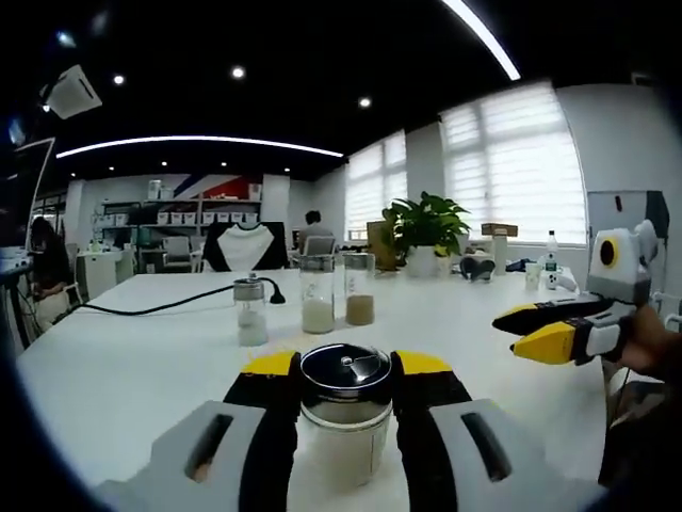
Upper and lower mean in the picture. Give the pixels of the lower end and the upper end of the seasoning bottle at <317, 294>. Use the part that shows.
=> <319, 333> and <317, 255>
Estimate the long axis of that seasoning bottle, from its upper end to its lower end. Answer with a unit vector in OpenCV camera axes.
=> (0.00, 1.00, 0.07)
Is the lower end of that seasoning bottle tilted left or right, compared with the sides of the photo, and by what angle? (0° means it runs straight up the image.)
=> right by 1 degree
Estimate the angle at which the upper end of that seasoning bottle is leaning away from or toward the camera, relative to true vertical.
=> 0 degrees
